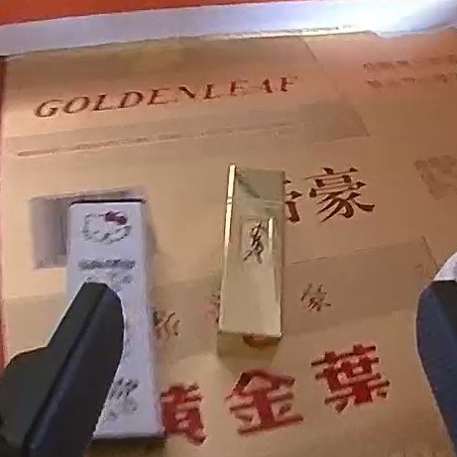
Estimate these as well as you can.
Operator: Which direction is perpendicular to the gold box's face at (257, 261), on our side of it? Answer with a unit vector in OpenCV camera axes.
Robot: x=0.08, y=-0.55, z=-0.83
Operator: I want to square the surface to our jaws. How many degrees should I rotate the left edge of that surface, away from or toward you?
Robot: turn it 7° away from me
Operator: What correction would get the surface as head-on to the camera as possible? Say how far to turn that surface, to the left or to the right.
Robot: turn it 8° left
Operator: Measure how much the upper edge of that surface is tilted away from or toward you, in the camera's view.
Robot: 31° away
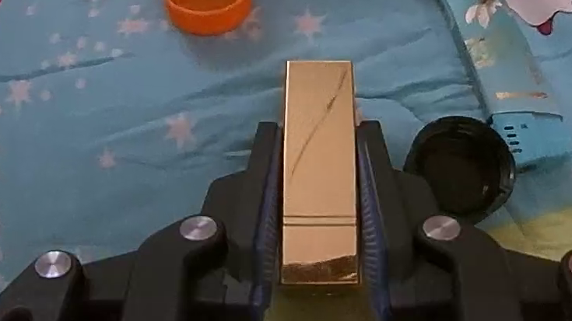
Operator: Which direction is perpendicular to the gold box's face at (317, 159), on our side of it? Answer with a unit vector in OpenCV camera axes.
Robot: x=-0.08, y=-0.38, z=-0.92
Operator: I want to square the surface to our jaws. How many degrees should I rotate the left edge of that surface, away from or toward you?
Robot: turn it 2° toward me
